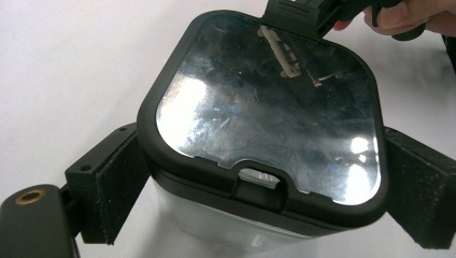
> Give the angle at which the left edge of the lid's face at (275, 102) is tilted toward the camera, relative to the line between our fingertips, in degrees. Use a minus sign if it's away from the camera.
8
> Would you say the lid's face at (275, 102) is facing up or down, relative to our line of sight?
Up.
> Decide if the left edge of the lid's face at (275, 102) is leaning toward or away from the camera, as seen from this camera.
Toward.
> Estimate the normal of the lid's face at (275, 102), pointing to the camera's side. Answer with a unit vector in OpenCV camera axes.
[0.13, -0.51, -0.85]
